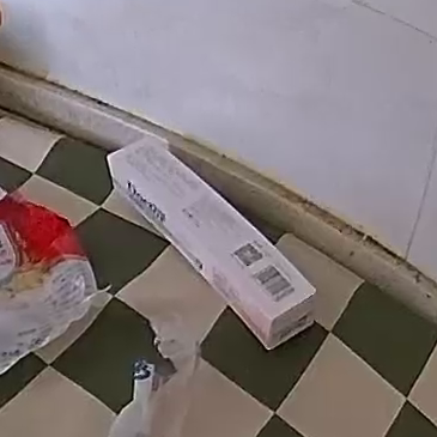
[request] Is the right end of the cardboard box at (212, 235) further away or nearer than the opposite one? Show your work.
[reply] Ends: right (302, 331); left (115, 147)
Axis, left to right (right, down, forward): x=0.64, y=0.56, z=-0.53
Result: Nearer
